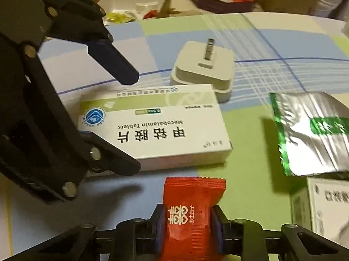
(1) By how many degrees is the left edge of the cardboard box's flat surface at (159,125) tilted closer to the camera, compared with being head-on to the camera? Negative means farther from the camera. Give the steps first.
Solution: Normal (right, down, forward): (0.06, -0.56, -0.83)
Result: 1
